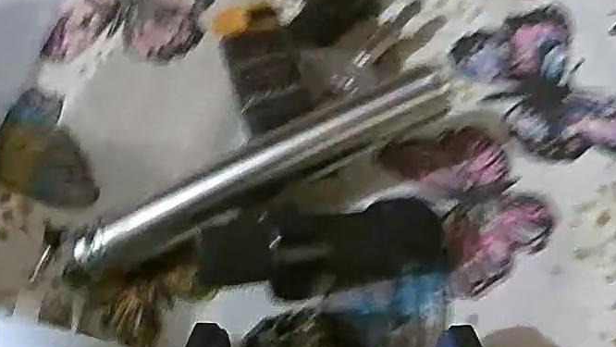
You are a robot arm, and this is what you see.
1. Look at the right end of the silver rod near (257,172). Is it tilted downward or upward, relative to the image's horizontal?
Upward.
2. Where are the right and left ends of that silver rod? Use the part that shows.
(448,80) and (69,268)
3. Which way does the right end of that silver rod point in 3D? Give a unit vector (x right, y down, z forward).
(0.89, -0.44, 0.11)
